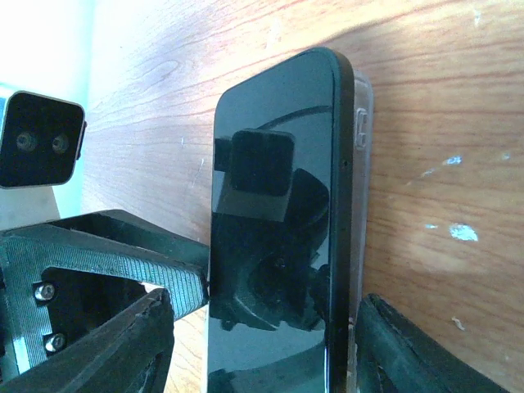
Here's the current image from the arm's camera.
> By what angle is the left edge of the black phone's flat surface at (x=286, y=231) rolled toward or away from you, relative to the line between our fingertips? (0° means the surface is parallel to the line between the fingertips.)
away from me by 51 degrees
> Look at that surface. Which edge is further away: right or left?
the left edge
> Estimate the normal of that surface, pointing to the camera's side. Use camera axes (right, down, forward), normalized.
(-0.79, -0.01, -0.62)
